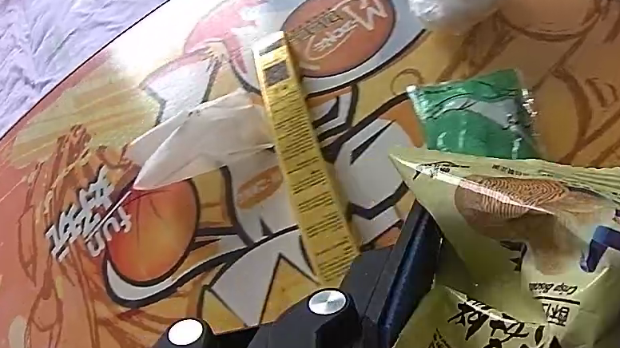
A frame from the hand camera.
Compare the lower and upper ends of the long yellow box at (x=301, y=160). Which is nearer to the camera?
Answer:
Lower.
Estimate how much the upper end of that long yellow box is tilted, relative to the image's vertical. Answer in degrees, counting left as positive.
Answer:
17
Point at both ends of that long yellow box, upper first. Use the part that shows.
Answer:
(x=268, y=34) and (x=344, y=282)
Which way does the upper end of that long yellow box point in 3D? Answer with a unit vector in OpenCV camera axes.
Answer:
(-0.25, -0.80, 0.54)
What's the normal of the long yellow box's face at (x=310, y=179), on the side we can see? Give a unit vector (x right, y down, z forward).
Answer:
(-0.36, -0.44, -0.82)
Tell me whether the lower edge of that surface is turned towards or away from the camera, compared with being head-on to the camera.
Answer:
Towards.
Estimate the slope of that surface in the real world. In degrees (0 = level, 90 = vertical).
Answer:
1°.
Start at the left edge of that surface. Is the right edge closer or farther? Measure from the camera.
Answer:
Closer.
